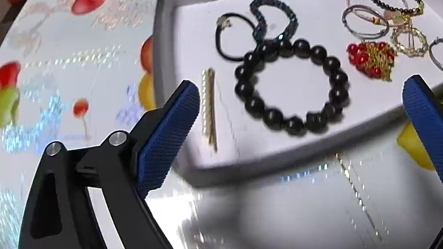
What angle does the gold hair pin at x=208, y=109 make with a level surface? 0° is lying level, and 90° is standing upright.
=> 2 degrees
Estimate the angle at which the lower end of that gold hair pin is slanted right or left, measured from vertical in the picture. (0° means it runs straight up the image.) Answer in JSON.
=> {"direction": "right", "degrees": 2}
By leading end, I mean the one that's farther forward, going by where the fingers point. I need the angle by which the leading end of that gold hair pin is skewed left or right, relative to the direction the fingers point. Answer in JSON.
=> {"direction": "left", "degrees": 14}
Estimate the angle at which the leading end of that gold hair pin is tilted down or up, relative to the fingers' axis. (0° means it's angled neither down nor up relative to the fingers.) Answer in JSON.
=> {"direction": "up", "degrees": 25}
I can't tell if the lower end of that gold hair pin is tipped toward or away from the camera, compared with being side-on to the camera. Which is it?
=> toward
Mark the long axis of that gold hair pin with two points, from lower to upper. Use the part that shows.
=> x=211, y=151 and x=208, y=67
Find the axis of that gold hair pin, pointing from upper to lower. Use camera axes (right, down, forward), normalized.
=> [0.04, 0.90, -0.44]
